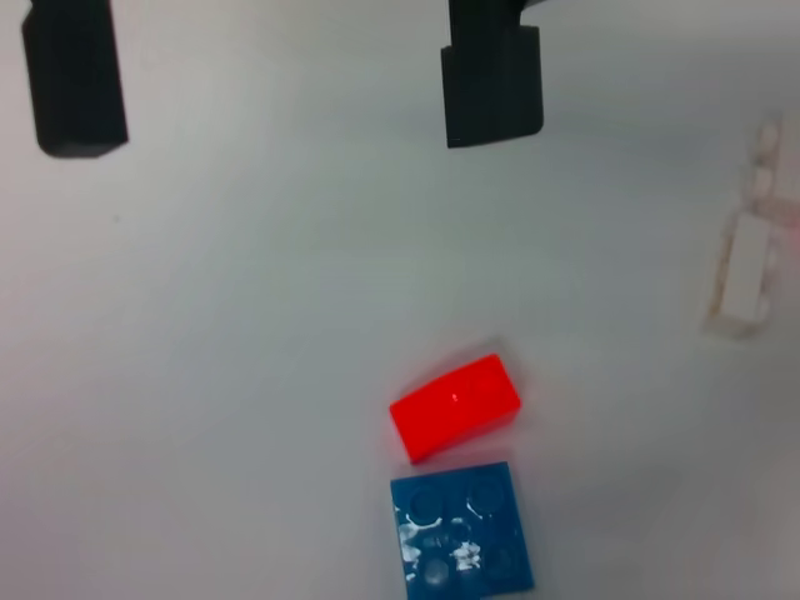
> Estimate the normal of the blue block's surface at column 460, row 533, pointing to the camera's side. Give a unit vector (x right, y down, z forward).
(0.00, -0.36, -0.93)
